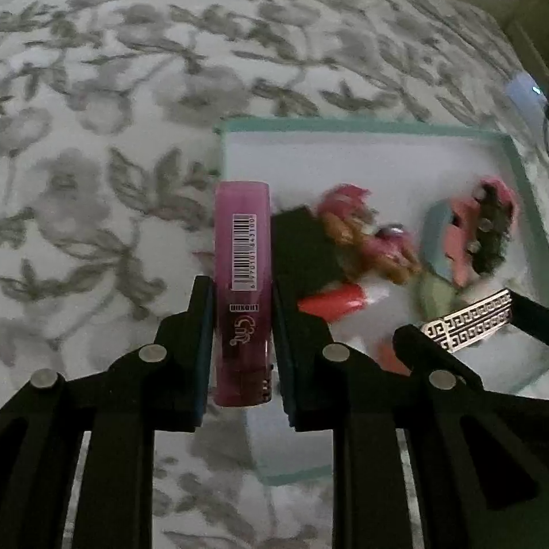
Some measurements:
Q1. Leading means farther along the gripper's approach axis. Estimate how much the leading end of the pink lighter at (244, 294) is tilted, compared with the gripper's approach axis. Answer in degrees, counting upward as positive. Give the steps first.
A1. Ends: upper (245, 181); lower (243, 406)
Axis, lower to upper (right, down, forward): (0.00, -1.00, 0.00)
Fingers: (-0.10, -0.47, 0.88)
Result: 62

